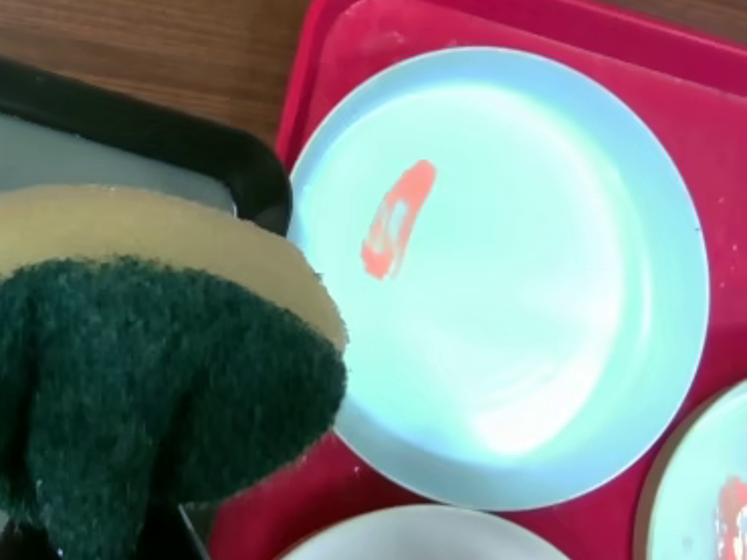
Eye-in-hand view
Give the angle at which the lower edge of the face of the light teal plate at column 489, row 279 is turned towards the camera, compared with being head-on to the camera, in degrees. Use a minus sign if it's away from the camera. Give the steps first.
Normal (right, down, forward): x=0.45, y=-0.04, z=-0.89
Result: 3
